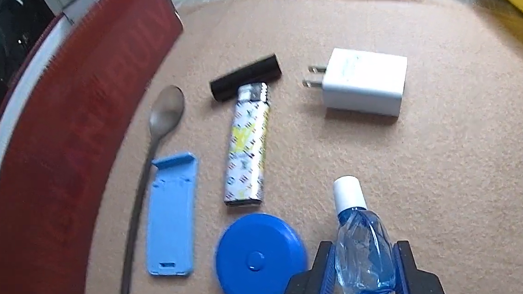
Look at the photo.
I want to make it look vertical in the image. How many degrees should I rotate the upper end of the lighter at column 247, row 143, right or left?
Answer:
turn it 7 degrees left
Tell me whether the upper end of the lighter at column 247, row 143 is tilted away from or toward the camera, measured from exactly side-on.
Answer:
away
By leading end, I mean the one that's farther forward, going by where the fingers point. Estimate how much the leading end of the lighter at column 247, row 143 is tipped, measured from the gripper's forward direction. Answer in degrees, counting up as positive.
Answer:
53
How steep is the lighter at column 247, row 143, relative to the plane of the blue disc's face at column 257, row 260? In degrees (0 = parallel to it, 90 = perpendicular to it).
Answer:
3 degrees
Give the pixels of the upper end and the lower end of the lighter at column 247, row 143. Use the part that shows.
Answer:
column 257, row 81 and column 242, row 206
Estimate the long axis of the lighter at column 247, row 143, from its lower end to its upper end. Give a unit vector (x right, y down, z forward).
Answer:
(0.08, -0.88, 0.47)
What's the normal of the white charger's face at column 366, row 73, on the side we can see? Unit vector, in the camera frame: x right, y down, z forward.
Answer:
(-0.33, -0.44, -0.83)
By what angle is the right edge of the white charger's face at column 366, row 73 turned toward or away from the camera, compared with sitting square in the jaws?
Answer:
1 degree toward
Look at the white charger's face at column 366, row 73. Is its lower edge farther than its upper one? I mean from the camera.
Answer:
nope
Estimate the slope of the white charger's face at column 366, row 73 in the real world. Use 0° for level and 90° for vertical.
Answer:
2 degrees
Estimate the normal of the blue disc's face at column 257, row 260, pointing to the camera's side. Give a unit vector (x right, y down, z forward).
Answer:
(-0.35, -0.42, -0.84)
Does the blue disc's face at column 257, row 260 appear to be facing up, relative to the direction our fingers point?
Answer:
yep
